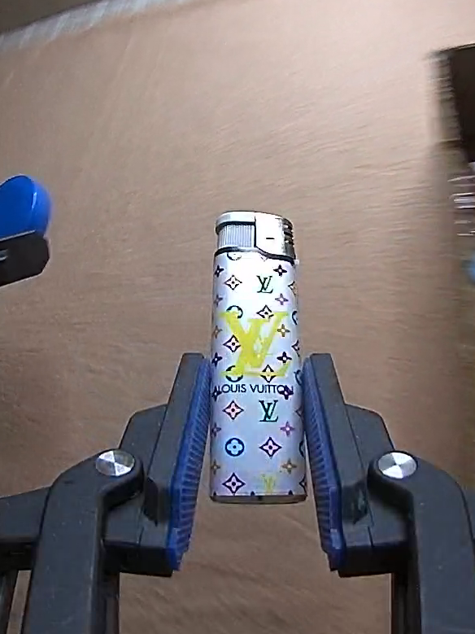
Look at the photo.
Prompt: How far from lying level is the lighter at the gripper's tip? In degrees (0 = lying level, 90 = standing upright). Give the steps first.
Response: Ends: upper x=253, y=211; lower x=258, y=503
Axis, lower to upper (right, down, forward): (0.00, -0.95, 0.31)
Up: (-0.28, -0.37, -0.89)
Result: 4°

